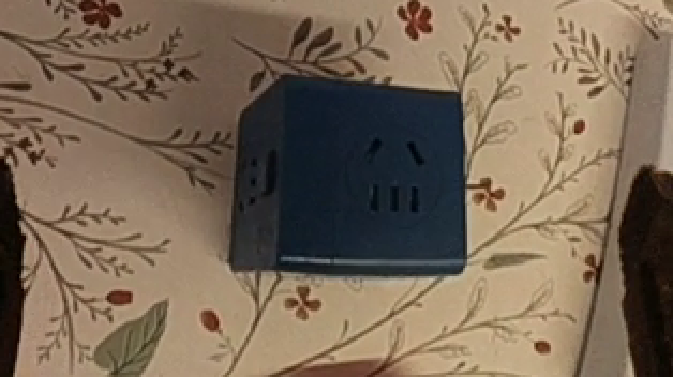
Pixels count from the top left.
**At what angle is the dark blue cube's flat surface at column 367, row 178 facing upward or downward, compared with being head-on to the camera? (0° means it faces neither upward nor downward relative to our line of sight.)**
8° upward

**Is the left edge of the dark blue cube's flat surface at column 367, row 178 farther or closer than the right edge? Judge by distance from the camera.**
closer

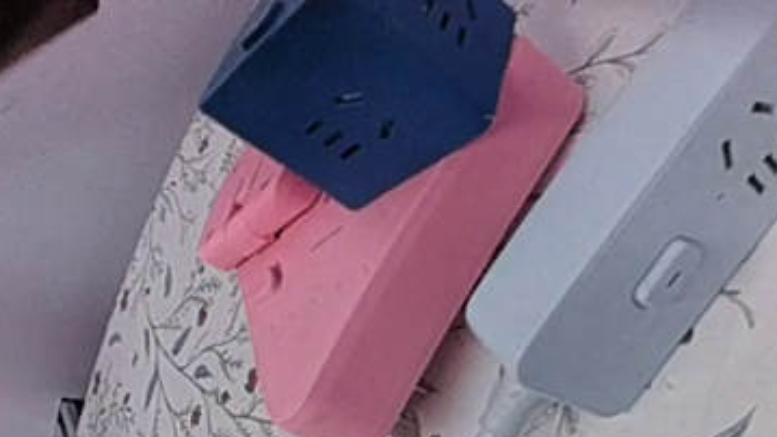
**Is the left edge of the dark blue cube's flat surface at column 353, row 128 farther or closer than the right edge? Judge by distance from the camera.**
farther

